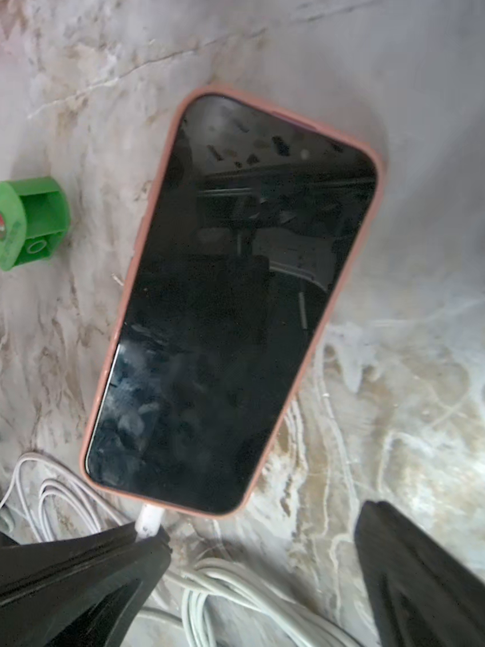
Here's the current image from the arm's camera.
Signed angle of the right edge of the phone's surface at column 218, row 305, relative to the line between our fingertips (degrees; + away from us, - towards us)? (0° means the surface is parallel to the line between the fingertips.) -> -1
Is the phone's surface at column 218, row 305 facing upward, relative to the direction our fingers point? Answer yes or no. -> Yes.
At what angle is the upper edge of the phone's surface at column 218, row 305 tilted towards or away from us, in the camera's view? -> 19° towards us.
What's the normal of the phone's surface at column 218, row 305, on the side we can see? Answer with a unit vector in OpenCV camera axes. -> [0.13, 0.36, -0.92]
